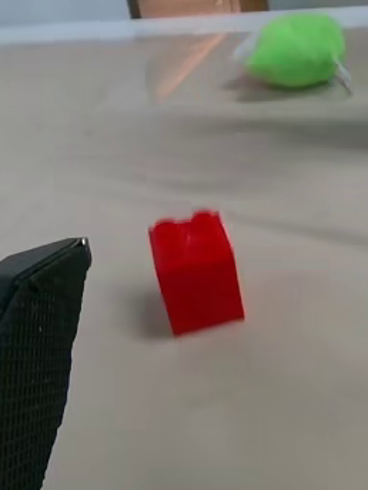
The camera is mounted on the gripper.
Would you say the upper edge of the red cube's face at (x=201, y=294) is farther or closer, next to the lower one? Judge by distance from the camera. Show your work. Normal (right, down, forward): (0.12, 0.56, -0.82)
Result: closer
